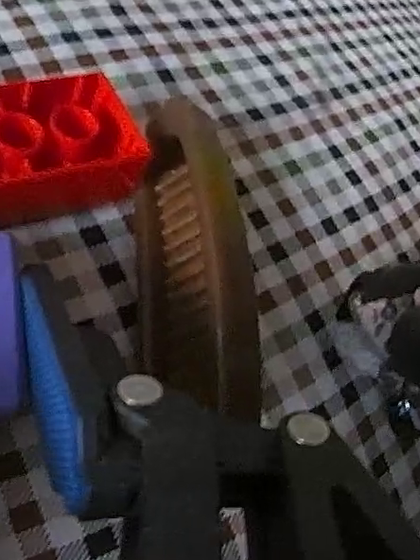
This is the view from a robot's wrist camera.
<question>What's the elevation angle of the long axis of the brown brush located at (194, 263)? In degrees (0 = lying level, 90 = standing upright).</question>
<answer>5 degrees</answer>
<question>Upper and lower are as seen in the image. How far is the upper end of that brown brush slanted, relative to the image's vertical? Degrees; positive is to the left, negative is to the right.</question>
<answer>6</answer>
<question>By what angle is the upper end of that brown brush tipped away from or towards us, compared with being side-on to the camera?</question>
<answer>away by 24 degrees</answer>
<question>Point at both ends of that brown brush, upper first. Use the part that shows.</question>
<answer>(169, 99) and (205, 427)</answer>
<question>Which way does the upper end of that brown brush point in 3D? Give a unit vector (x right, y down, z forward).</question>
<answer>x=-0.13, y=-0.93, z=0.35</answer>
